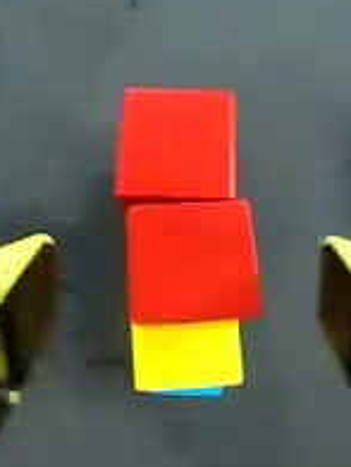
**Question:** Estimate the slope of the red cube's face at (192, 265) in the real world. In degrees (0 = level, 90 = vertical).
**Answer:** 1°

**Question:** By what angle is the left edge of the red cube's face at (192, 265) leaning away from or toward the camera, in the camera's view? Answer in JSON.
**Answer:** {"direction": "toward", "degrees": 3}

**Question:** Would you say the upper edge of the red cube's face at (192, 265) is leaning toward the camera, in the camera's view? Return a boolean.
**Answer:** False

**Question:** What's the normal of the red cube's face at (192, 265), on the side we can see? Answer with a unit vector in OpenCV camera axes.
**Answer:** x=0.03, y=-0.21, z=-0.98

